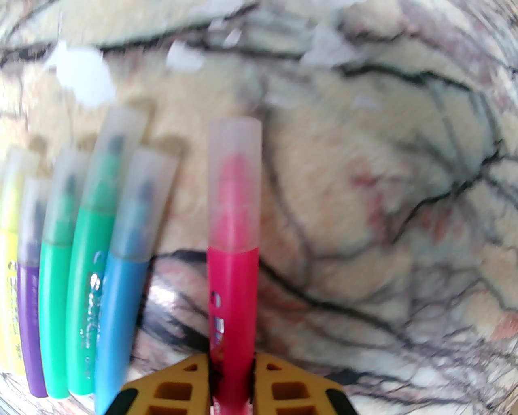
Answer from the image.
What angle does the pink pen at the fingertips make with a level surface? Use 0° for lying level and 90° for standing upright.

1 degree.

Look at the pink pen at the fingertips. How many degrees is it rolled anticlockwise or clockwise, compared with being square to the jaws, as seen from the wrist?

Clockwise by 1 degree.

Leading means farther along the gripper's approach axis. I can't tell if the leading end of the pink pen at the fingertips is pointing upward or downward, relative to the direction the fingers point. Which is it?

Up.

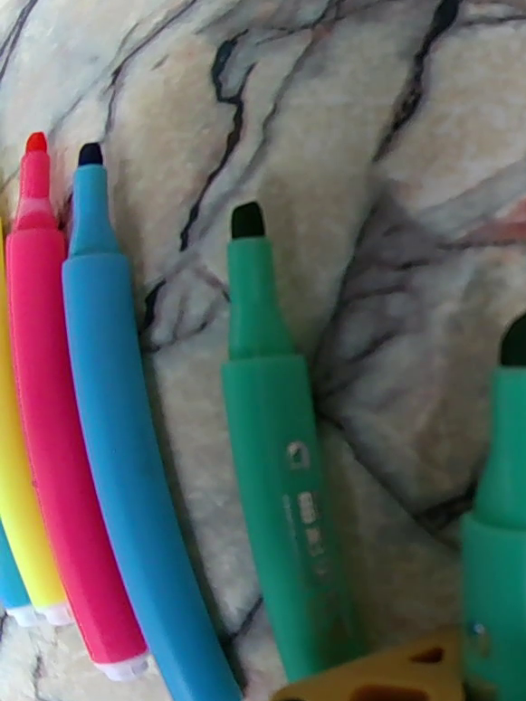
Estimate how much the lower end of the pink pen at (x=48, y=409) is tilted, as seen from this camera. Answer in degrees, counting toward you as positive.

3

